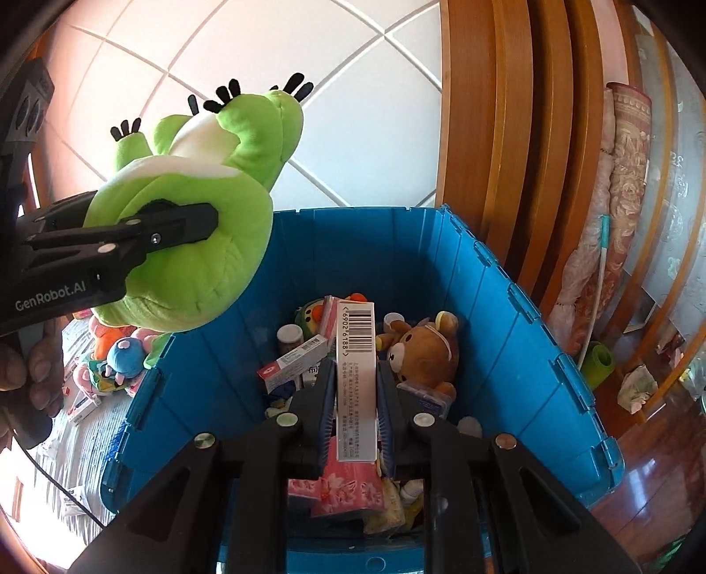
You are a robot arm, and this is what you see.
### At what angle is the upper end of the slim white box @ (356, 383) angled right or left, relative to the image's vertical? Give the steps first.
Ends: upper (354, 299); lower (358, 466)
Result: Left by 1 deg

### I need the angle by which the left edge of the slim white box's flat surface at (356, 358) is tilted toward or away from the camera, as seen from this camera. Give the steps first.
Normal (right, down, forward): x=0.01, y=-0.37, z=-0.93
Result: Toward the camera by 1 deg

